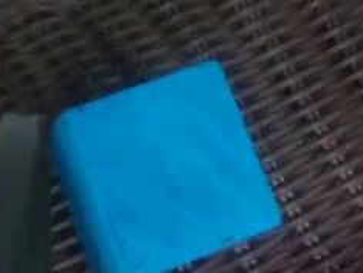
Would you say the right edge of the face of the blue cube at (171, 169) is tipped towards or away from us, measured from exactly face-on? Away from us
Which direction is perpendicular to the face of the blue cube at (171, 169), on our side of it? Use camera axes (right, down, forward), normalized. (0.24, -0.08, -0.97)
